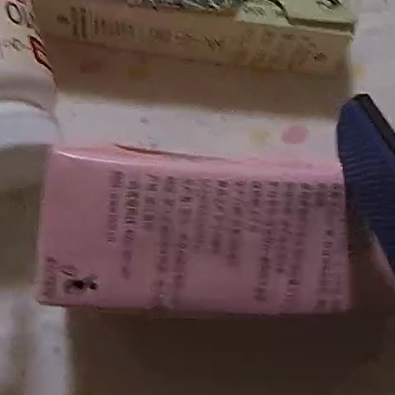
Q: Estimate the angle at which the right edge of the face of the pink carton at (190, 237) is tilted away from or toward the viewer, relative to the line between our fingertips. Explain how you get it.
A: Normal (right, down, forward): x=0.11, y=-0.03, z=-0.99
Line between the fingertips: x=1.00, y=-0.02, z=0.10
Result: 1 degree away
